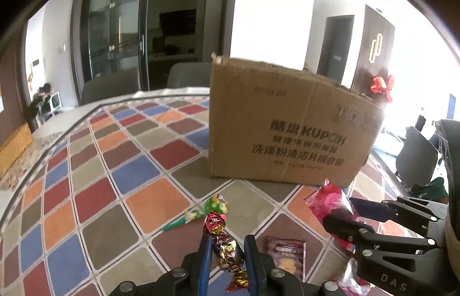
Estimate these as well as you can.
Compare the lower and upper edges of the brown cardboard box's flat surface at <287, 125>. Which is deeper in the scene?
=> The lower edge.
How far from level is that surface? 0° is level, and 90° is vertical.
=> 89 deg.
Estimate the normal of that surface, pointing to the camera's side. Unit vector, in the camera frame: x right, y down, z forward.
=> (-0.02, 0.55, -0.83)
